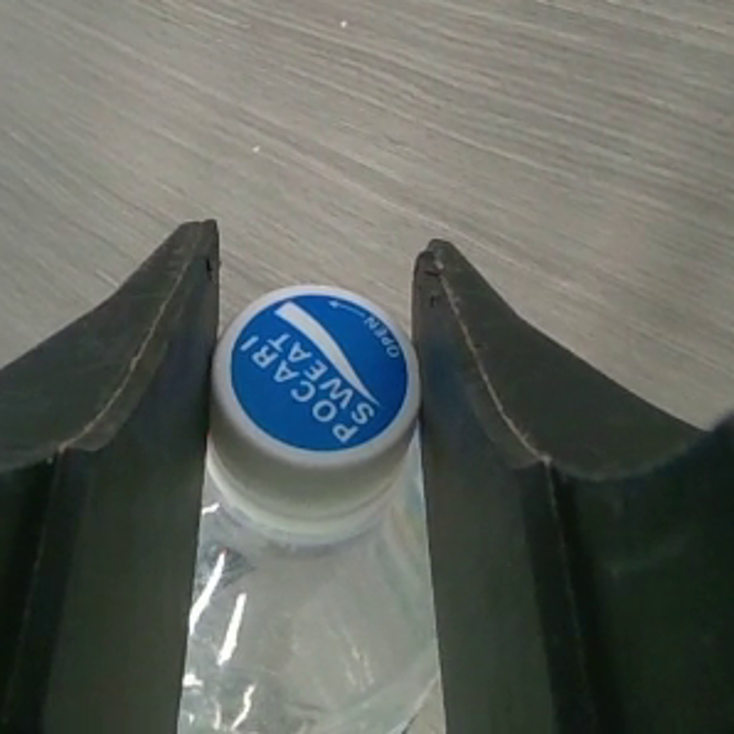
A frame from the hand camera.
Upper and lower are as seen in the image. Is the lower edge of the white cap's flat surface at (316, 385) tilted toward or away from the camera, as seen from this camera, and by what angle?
28 deg toward the camera
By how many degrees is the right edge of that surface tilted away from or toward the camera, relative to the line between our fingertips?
5 deg away from the camera
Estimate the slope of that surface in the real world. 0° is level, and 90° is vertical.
51 deg
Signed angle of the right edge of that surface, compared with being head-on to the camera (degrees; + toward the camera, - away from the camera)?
-5
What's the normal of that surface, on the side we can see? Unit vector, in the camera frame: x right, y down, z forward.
(0.12, -0.48, -0.87)
